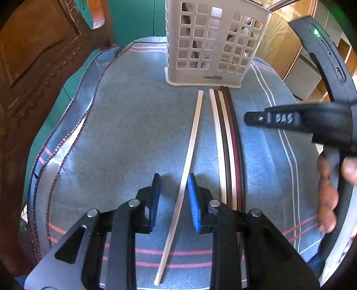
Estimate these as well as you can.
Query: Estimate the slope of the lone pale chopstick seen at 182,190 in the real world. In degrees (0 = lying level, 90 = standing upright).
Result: 0 deg
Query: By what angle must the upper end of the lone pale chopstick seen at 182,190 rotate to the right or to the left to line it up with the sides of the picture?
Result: turn it 13 deg to the left
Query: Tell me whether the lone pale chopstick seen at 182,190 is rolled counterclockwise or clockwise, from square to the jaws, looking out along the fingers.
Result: clockwise
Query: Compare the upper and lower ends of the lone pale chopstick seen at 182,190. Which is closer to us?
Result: the lower end
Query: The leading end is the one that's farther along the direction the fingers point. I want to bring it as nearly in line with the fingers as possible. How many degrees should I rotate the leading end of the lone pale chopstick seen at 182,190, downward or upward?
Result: turn it 45 deg downward
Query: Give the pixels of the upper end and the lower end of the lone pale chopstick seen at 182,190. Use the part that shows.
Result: 201,90 and 156,285
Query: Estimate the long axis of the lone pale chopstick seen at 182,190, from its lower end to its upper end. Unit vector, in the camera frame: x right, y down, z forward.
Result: (0.21, -0.84, 0.49)
